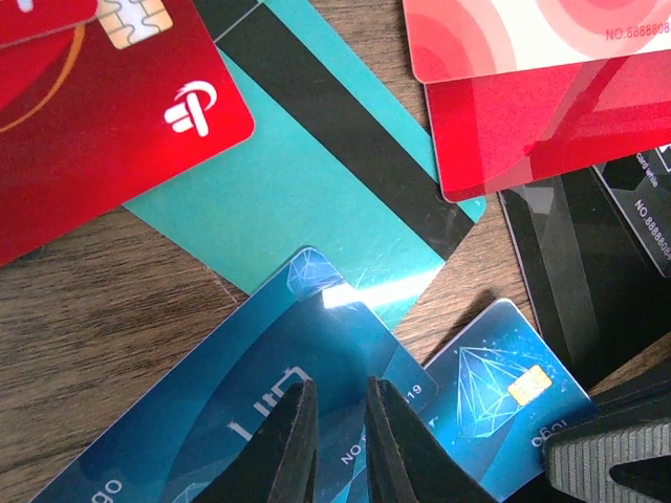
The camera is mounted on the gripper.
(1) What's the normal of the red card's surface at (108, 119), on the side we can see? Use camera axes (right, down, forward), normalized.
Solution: (0.30, 0.19, -0.93)
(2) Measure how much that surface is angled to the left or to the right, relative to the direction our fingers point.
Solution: Right by 19°
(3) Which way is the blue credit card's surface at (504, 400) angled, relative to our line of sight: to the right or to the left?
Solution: Right
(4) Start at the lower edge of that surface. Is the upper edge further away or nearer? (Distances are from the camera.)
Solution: Nearer
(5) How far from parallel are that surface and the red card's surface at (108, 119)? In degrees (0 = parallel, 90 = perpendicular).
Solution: 8°
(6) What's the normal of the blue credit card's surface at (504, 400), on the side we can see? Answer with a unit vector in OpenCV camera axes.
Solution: (0.17, 0.16, -0.97)
